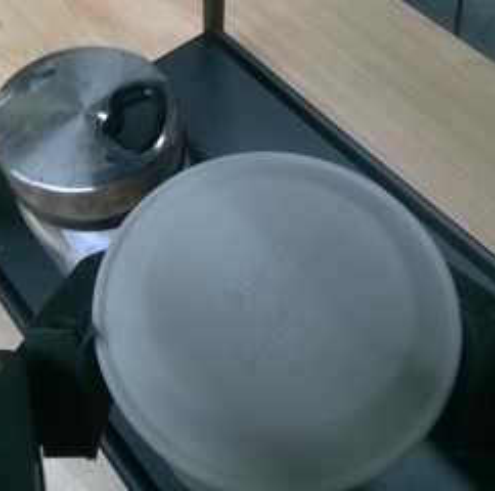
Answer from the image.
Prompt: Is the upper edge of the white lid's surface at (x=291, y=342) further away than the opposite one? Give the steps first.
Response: Normal (right, down, forward): [0.04, -0.50, -0.87]
Result: Yes

